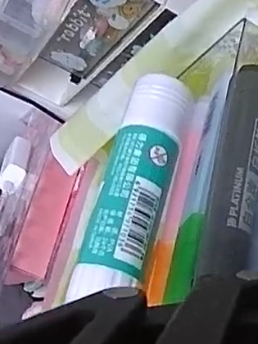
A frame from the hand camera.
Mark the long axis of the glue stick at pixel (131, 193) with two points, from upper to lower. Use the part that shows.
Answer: (168, 76) and (98, 311)
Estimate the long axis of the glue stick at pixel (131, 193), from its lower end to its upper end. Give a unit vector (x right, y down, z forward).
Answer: (0.27, -0.84, 0.48)
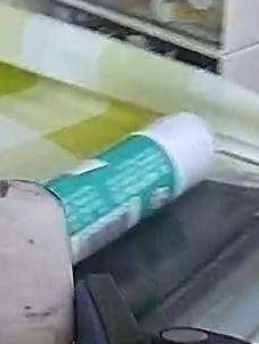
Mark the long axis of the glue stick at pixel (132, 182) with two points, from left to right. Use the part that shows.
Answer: (55, 236) and (208, 127)
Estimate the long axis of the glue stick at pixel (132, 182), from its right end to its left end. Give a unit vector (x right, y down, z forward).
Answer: (-0.56, 0.39, -0.73)
